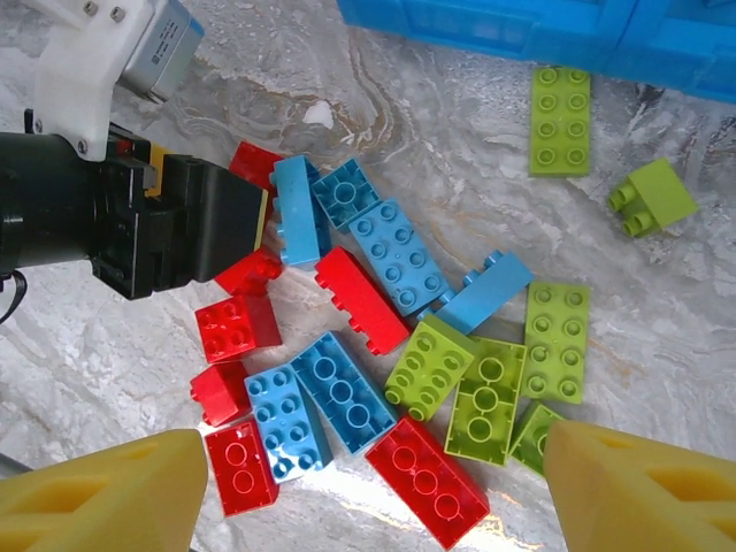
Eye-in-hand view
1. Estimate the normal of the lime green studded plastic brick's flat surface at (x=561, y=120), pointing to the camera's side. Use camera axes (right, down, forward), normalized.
x=-0.24, y=-0.10, z=-0.97
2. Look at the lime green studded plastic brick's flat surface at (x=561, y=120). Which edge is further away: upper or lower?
The upper edge.
